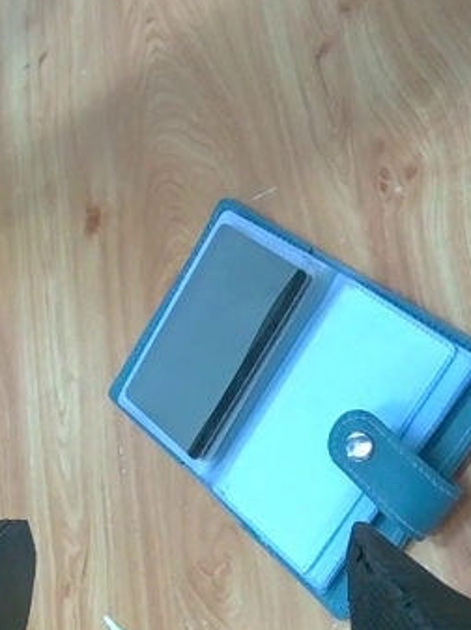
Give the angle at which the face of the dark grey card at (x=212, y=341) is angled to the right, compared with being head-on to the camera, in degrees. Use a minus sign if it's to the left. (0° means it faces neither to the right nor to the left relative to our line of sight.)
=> -40
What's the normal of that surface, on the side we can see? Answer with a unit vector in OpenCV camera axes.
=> x=-0.60, y=-0.28, z=-0.75
